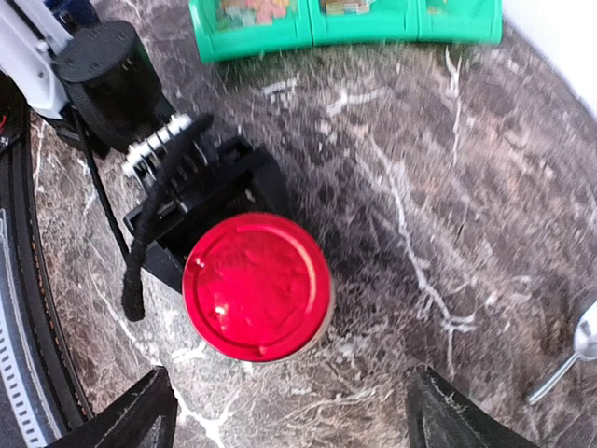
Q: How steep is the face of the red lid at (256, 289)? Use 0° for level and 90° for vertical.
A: 2°
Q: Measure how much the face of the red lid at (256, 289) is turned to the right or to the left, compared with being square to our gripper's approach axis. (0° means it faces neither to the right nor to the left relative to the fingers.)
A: 2° left
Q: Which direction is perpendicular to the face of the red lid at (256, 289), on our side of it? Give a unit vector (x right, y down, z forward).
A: (-0.01, -0.28, -0.96)
